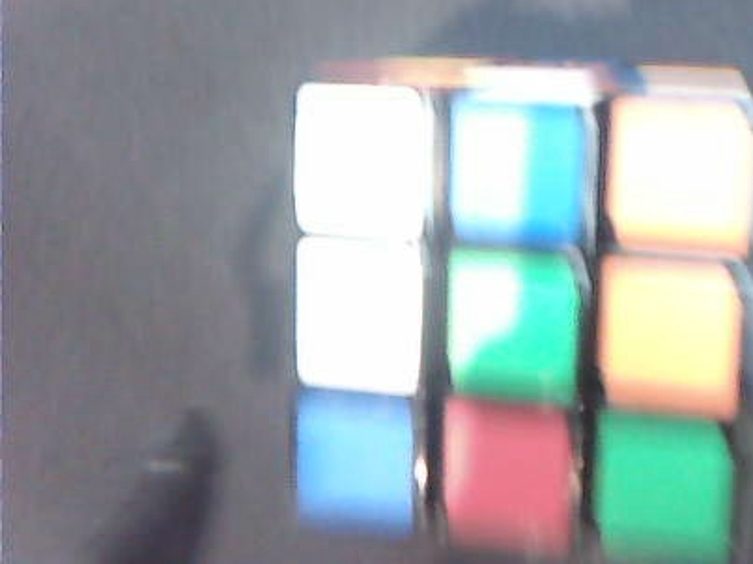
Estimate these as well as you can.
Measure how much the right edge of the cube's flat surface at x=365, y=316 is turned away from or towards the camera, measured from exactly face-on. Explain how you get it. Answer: Normal (right, down, forward): [-0.36, 0.31, -0.88]
Result: towards by 23°
